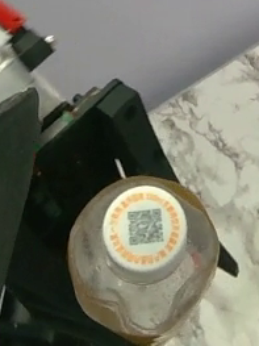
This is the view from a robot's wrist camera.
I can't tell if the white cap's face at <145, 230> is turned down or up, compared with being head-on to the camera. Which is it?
Up.
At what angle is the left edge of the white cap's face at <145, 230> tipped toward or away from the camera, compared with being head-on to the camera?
Away by 2 degrees.
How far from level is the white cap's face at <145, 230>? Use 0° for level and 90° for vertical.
26 degrees.
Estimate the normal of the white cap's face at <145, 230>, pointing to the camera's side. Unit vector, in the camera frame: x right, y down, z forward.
x=-0.06, y=-0.28, z=-0.96
